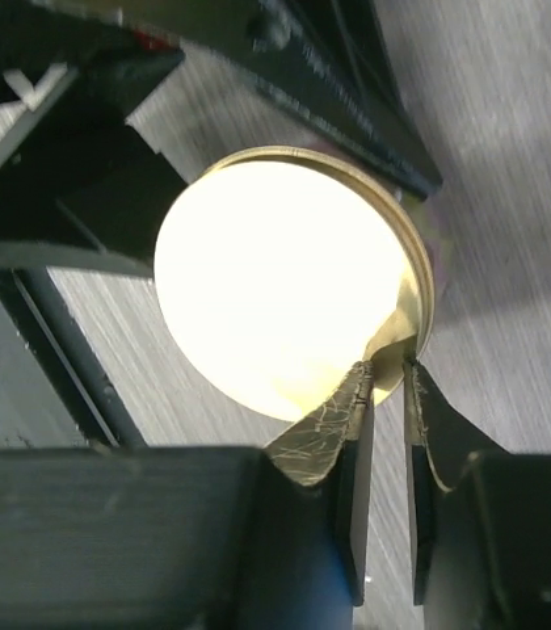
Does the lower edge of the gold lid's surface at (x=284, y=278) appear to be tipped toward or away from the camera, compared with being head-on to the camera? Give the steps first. Normal (right, down, forward): x=-0.43, y=0.38, z=-0.82
Result: away
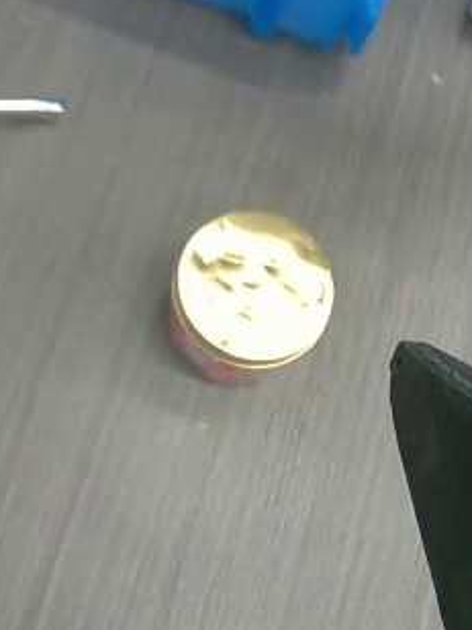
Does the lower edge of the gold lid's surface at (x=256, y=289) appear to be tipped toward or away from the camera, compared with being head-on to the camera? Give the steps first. Normal (right, down, forward): x=0.17, y=-0.27, z=-0.95
Result: toward
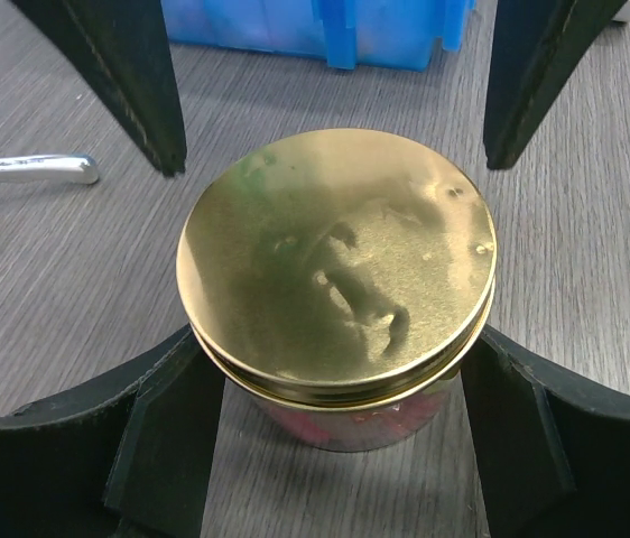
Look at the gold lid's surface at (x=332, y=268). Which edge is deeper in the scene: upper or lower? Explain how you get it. Normal (right, down, forward): x=-0.15, y=-0.54, z=-0.83
Result: upper
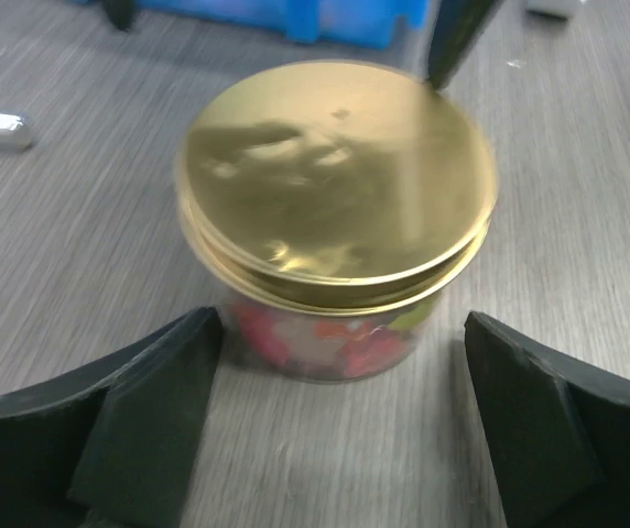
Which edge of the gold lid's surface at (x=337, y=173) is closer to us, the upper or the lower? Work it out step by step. Normal (right, down, forward): x=0.00, y=-0.49, z=-0.87
Result: lower
